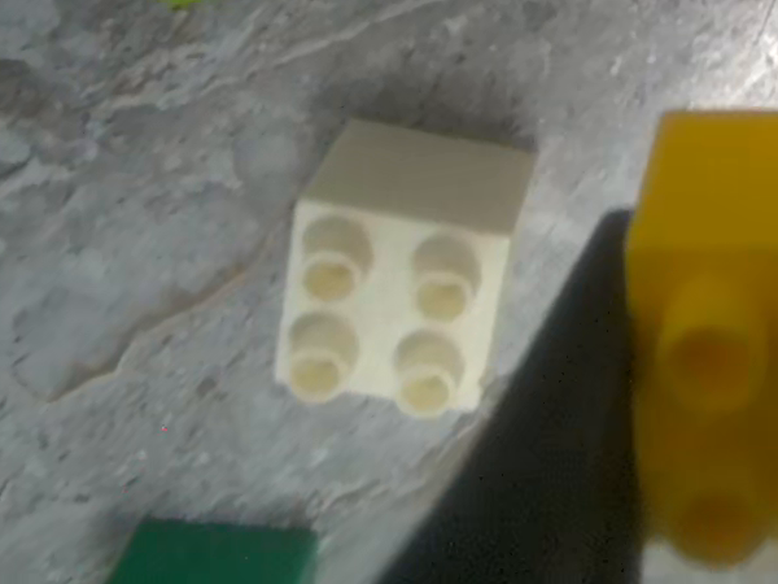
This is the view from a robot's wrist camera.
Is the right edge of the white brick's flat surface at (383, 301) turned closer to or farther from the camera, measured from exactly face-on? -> Closer
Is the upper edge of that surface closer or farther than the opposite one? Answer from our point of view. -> Closer
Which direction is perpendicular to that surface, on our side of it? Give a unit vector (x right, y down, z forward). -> (-0.36, 0.61, -0.70)
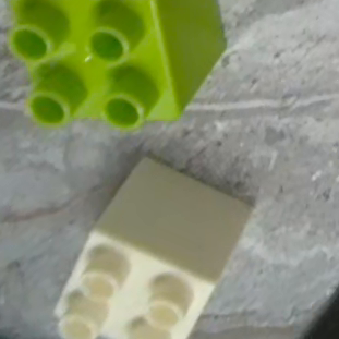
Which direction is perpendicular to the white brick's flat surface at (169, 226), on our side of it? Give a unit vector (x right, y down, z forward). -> (0.21, -0.52, -0.83)
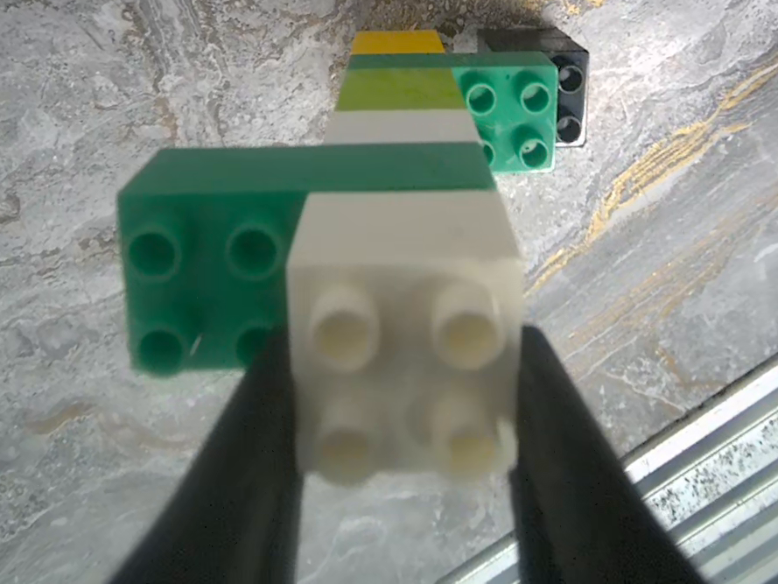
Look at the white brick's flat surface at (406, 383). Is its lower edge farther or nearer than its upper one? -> Farther
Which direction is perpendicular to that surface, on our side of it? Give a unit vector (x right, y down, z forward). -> (-0.02, 0.37, -0.93)
